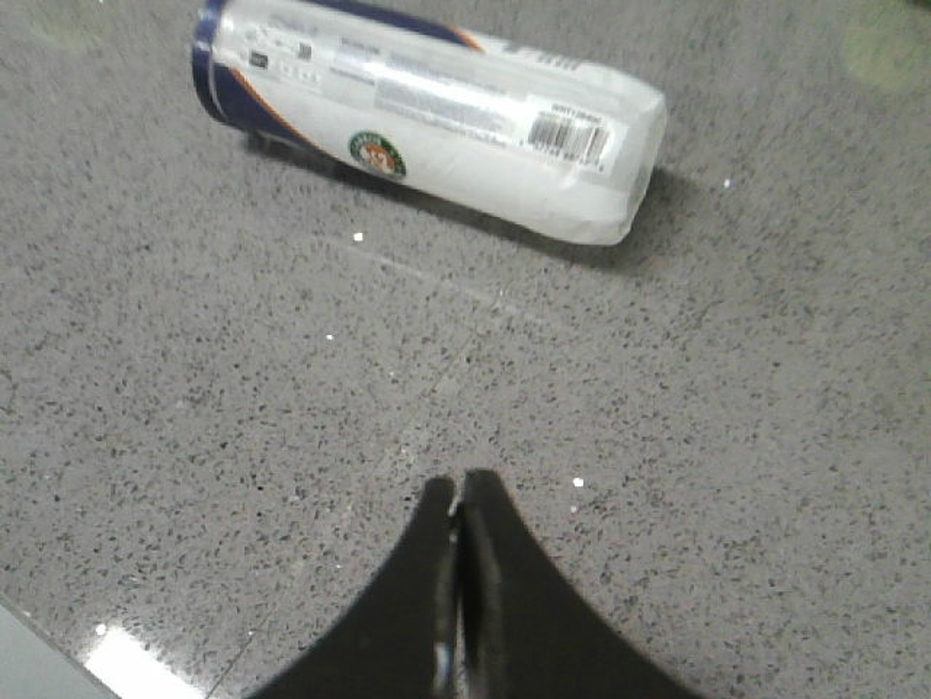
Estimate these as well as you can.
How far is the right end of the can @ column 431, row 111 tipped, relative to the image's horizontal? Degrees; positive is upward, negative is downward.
-16
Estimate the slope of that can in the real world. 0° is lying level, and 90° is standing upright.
1 deg
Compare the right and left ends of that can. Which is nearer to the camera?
right
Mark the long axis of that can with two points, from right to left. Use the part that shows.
column 651, row 173 and column 193, row 41
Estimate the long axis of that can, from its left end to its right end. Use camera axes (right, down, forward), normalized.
x=0.92, y=0.33, z=-0.21
